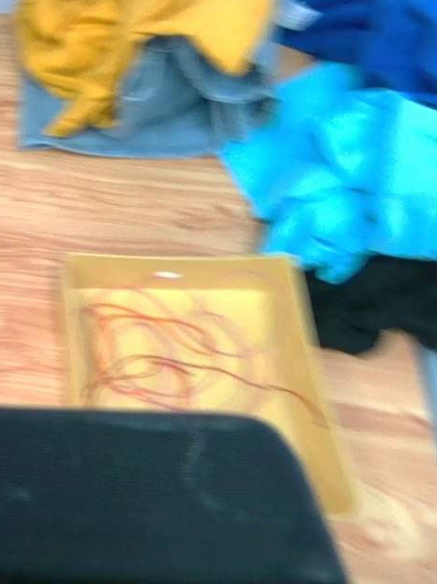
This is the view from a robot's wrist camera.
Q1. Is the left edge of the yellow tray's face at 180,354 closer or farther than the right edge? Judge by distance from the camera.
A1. Closer.

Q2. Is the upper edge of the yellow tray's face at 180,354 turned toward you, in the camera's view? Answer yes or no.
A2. No.

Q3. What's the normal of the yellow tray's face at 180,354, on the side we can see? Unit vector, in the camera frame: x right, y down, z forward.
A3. [0.32, -0.40, -0.86]

